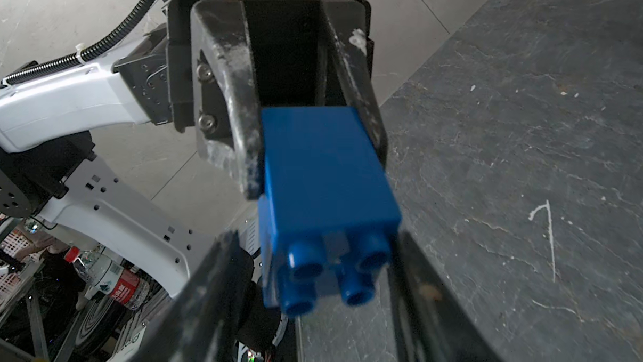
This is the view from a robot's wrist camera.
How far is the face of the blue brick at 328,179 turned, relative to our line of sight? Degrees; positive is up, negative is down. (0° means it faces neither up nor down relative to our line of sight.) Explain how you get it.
Normal (right, down, forward): x=0.06, y=-0.66, z=-0.75
Result: 41
